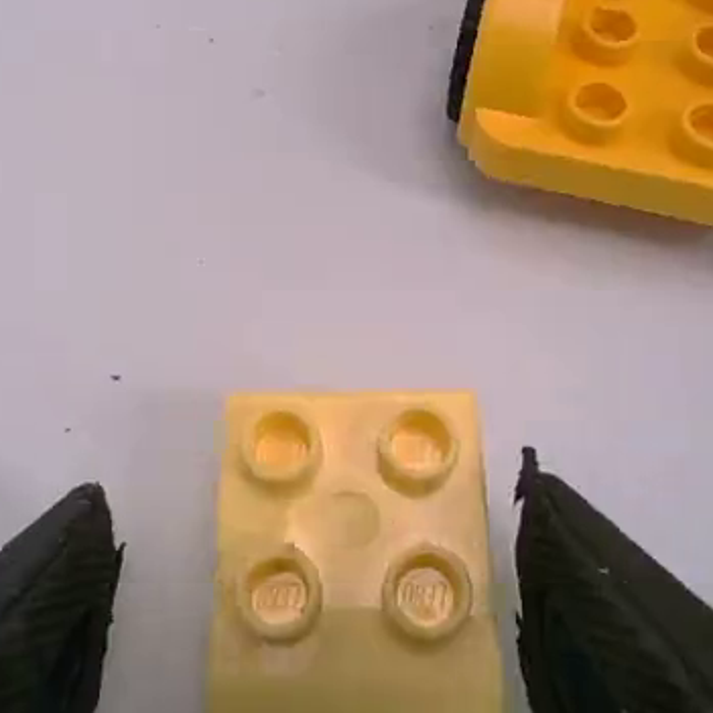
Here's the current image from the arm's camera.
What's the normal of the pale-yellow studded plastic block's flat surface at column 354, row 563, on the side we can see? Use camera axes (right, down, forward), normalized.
(-0.05, -0.36, -0.93)

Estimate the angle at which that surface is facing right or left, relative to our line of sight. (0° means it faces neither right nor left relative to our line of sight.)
Left by 3°.

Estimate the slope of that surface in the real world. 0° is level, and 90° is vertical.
3°.

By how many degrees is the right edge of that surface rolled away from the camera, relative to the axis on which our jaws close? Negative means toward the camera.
-6

